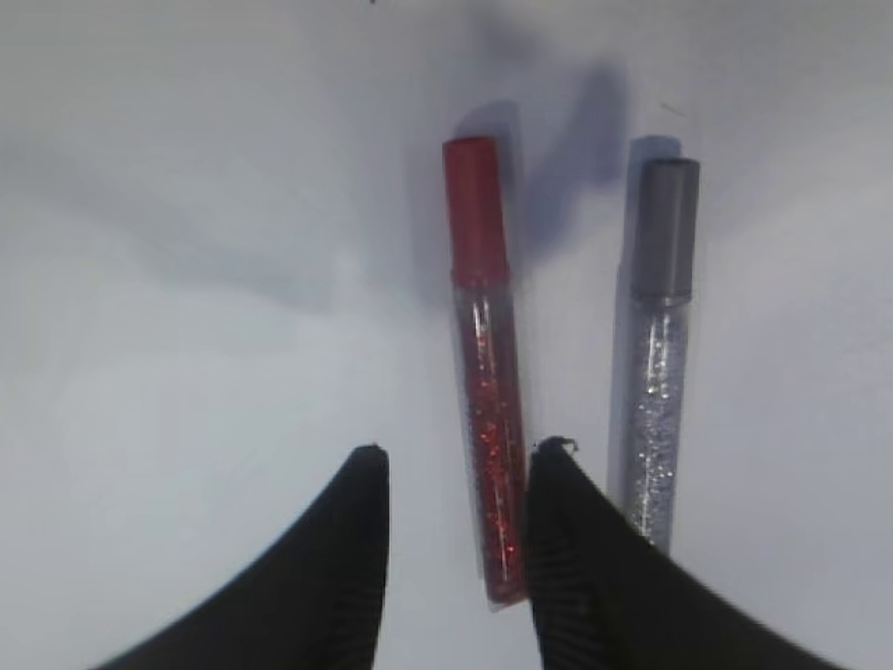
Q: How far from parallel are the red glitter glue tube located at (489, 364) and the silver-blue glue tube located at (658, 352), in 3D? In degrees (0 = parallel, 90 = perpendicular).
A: 3°.
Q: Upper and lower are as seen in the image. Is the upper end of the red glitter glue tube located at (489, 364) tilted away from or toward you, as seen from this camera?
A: Toward.
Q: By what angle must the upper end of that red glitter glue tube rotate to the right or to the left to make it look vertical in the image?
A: Turn it right by 5°.
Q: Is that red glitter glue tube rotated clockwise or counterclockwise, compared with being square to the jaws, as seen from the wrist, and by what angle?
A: CCW by 6°.
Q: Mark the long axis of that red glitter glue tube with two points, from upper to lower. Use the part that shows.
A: (470, 137) and (509, 605)
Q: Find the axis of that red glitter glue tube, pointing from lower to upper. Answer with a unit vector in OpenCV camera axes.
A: [-0.10, -0.93, -0.36]
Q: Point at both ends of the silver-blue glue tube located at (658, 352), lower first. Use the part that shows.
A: (648, 549) and (669, 159)
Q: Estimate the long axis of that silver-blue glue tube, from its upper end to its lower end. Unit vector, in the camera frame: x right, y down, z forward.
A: [0.06, 0.92, 0.38]
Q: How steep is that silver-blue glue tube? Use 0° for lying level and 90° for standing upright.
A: 0°.
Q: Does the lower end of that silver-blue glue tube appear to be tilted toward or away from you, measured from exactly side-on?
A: Away.
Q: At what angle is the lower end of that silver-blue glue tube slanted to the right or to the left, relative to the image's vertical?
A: Left by 3°.
